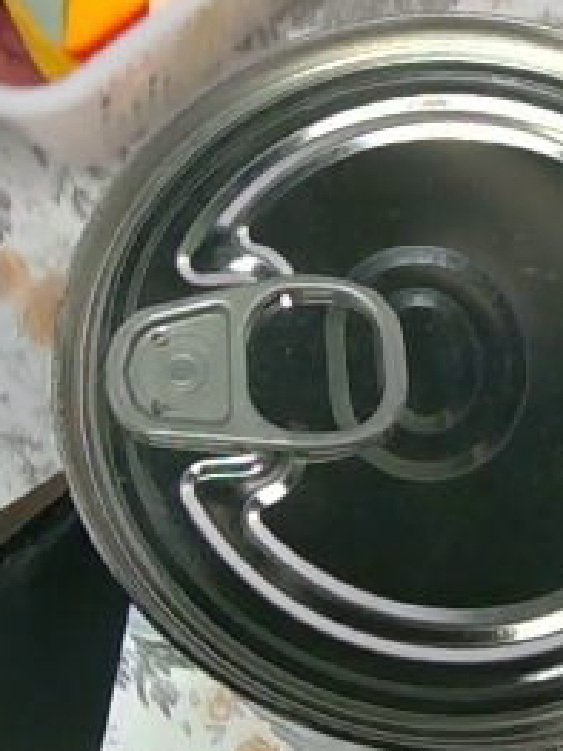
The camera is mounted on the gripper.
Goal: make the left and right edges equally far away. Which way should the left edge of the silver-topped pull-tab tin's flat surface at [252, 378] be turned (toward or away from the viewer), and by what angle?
Turn it away from the viewer by 6 degrees
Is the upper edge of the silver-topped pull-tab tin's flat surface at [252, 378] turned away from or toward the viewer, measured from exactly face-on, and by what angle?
Away by 5 degrees
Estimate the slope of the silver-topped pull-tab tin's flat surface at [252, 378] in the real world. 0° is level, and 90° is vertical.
23 degrees
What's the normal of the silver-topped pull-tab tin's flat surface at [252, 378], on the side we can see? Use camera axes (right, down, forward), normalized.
[0.13, -0.09, -0.99]
